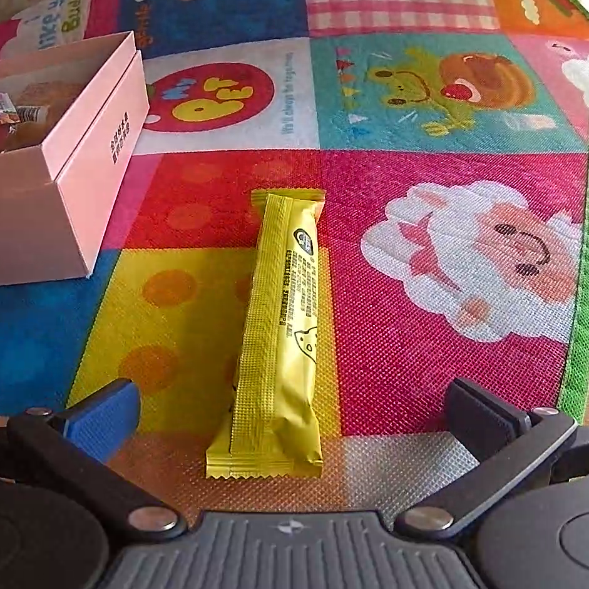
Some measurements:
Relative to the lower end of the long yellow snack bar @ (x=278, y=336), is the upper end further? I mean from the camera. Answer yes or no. yes
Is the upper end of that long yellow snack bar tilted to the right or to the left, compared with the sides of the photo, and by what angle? 5° right
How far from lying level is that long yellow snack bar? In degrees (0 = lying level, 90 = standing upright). 3°
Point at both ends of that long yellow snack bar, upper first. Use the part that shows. (x=291, y=187) and (x=266, y=484)
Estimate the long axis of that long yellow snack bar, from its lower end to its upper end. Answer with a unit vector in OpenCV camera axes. (0.05, -0.76, 0.65)
